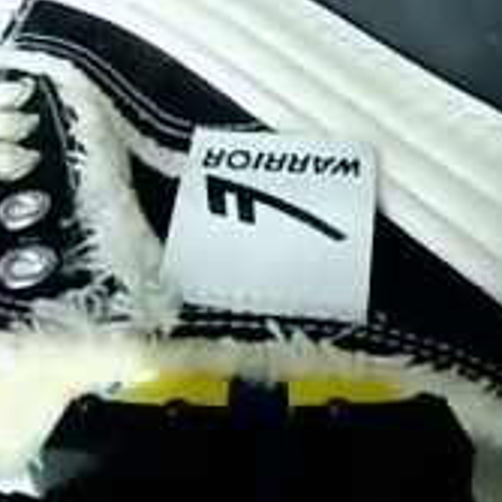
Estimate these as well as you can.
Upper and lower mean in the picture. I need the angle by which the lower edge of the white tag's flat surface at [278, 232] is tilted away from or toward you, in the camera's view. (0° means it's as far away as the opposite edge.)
23 deg toward me
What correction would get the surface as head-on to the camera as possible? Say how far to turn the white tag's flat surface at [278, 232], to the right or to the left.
turn it 3 deg to the right
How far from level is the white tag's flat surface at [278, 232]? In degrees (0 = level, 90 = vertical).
76 deg
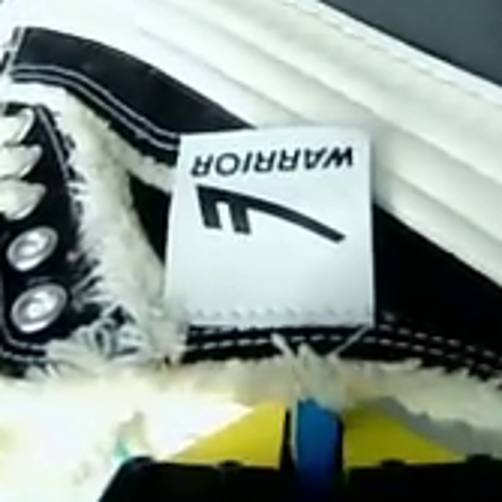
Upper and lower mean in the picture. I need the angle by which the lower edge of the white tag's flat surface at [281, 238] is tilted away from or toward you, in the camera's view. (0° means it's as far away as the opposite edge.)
20 deg toward me
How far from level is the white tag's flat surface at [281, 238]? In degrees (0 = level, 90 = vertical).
80 deg
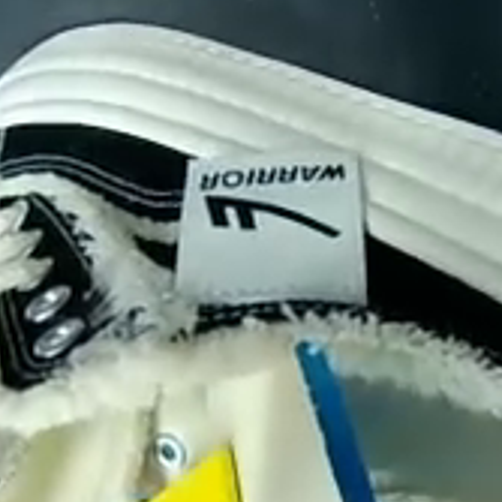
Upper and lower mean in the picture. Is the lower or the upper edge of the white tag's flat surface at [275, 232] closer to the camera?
the lower edge
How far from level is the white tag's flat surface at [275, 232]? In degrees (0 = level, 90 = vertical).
78 deg
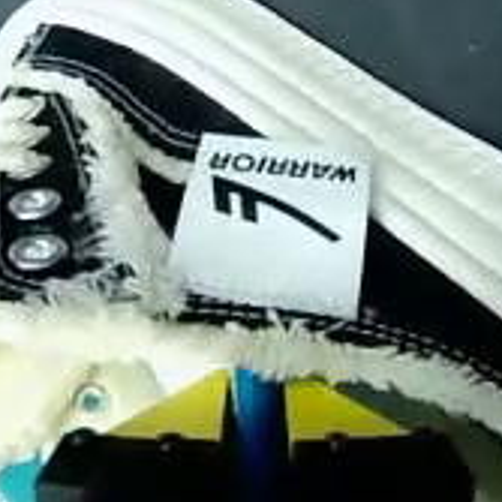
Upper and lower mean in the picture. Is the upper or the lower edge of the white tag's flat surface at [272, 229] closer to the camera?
the lower edge
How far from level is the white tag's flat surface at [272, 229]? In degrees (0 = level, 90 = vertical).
79 deg
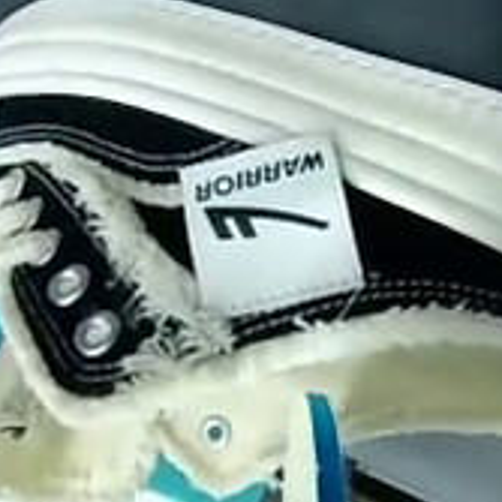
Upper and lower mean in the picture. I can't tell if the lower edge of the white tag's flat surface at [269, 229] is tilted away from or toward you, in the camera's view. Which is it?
toward me
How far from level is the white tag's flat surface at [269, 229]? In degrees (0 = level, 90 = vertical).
75 deg
